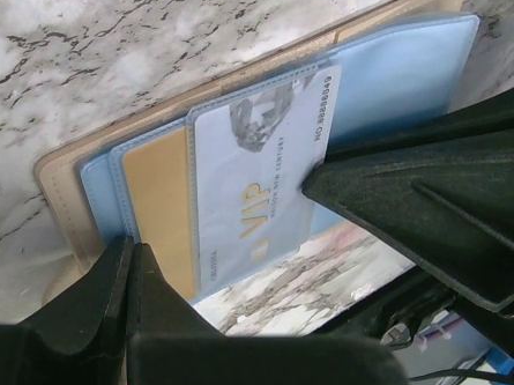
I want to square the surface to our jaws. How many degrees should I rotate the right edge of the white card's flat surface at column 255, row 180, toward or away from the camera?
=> turn it 25° toward the camera
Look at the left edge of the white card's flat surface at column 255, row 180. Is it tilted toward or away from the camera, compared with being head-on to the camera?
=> toward the camera
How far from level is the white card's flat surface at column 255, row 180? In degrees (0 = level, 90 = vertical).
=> 2°
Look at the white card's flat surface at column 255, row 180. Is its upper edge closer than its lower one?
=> yes
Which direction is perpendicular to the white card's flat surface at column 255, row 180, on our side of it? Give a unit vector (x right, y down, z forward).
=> (0.57, 0.57, -0.59)
